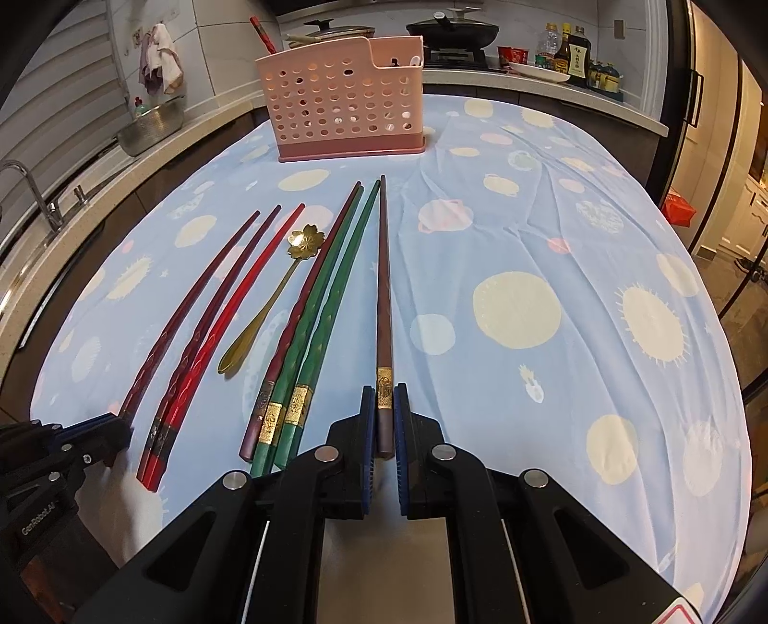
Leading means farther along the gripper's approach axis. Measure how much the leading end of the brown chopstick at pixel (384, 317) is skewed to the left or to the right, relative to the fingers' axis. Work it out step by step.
Ends: upper (383, 175); lower (385, 459)
Axis, lower to upper (right, down, forward): x=-0.01, y=-0.76, z=0.65
Fingers: x=0.00, y=-0.22, z=0.98
Result: 1° to the left

